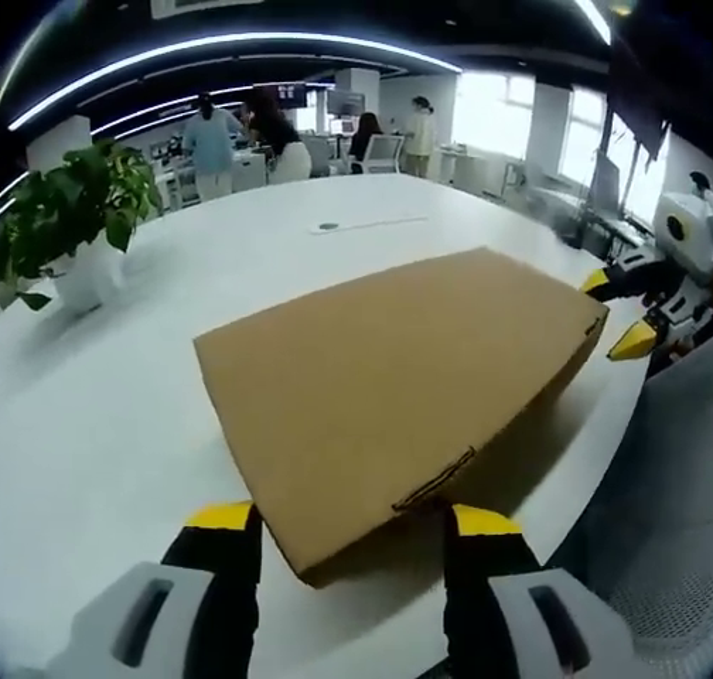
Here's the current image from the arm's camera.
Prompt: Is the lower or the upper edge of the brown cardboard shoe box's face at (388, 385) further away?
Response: Upper.

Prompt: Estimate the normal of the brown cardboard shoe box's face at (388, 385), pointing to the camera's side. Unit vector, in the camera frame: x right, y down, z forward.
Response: (-0.03, -0.78, -0.63)

